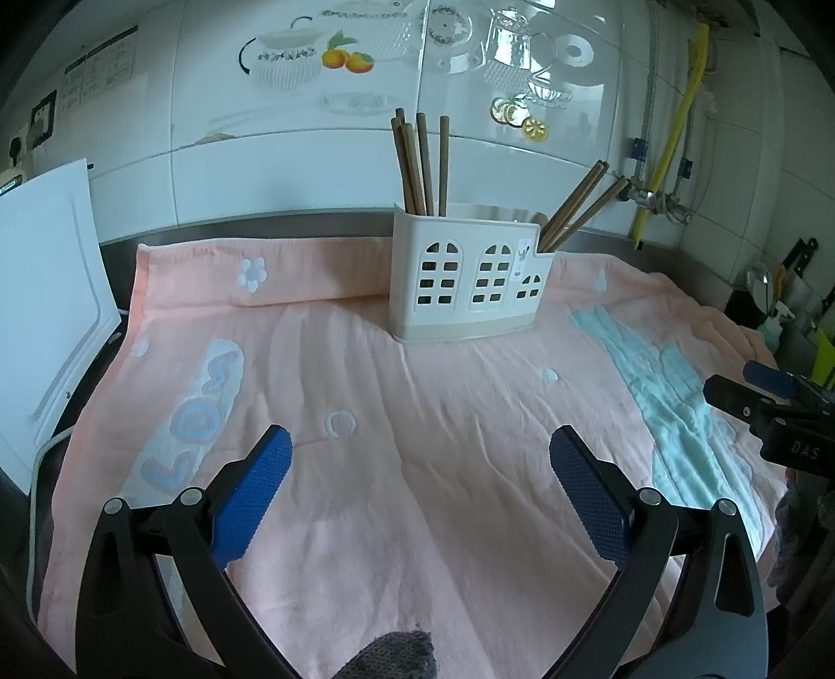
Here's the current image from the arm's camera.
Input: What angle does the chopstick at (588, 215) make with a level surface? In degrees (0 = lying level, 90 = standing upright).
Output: 60°
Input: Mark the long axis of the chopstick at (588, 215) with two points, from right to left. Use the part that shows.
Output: (627, 178) and (548, 252)
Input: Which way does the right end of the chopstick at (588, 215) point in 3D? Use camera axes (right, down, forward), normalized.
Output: x=0.50, y=-0.50, z=-0.71
